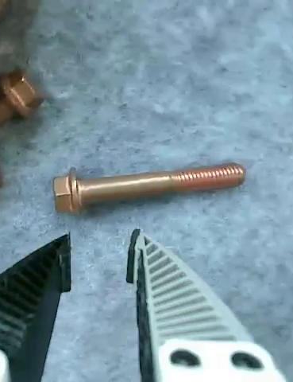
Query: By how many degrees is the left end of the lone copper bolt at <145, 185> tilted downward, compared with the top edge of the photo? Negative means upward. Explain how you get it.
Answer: Ends: left <53, 195>; right <245, 174>
Result: 6
